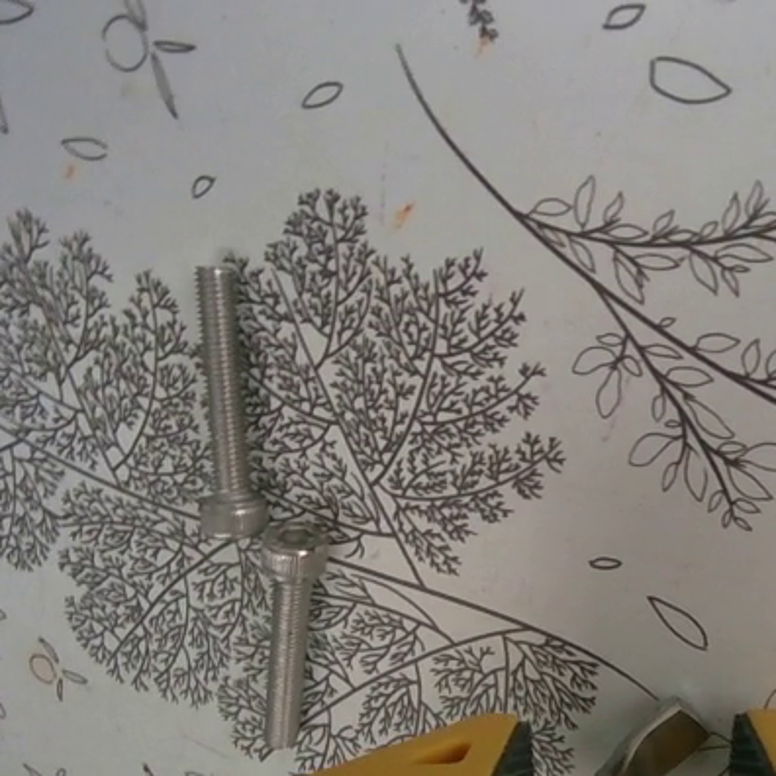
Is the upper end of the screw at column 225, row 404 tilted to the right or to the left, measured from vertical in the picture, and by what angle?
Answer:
to the left by 4°
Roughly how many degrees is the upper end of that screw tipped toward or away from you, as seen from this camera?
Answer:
toward me by 4°
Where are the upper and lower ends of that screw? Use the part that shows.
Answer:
column 215, row 267 and column 234, row 537
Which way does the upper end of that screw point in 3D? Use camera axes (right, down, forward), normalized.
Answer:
x=-0.02, y=-1.00, z=-0.06
